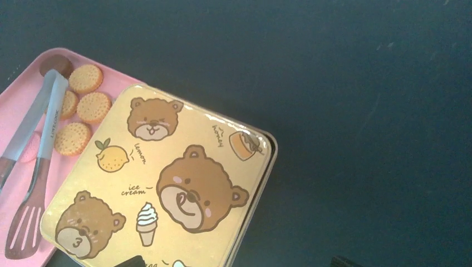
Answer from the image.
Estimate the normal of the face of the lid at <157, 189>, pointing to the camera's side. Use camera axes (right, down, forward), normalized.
x=-0.04, y=-0.37, z=-0.93

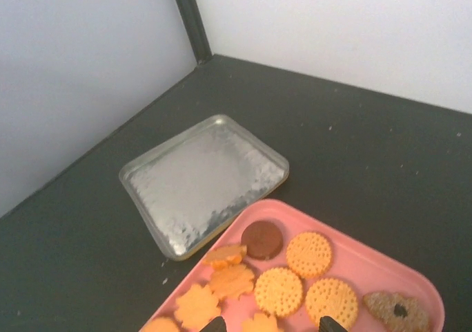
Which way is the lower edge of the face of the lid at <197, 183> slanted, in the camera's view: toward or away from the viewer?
Toward

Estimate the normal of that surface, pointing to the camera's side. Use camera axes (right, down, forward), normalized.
x=-0.24, y=-0.66, z=-0.71

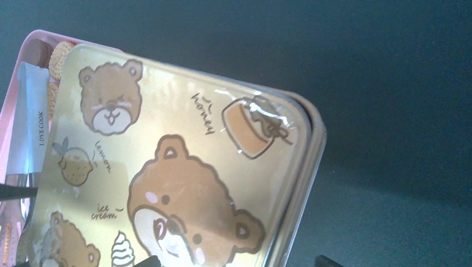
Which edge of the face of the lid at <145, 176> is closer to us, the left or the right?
Right

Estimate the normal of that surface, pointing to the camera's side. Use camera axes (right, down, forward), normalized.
x=-0.40, y=-0.06, z=-0.92

